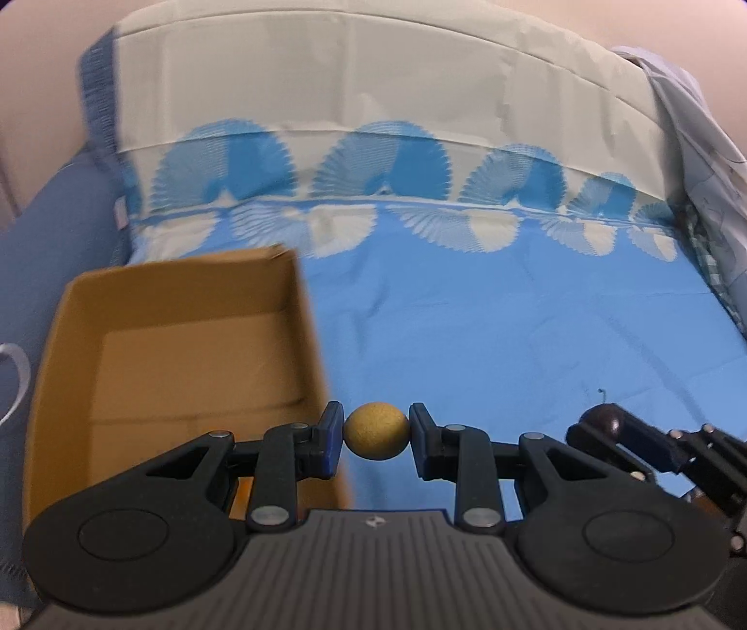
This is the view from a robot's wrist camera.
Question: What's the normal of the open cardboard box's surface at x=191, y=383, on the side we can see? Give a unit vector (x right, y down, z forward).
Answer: x=0.14, y=-0.63, z=-0.76

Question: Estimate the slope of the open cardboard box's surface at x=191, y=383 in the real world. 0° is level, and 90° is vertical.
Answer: 3°

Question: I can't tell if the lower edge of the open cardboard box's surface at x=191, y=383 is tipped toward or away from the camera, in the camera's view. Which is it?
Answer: toward the camera

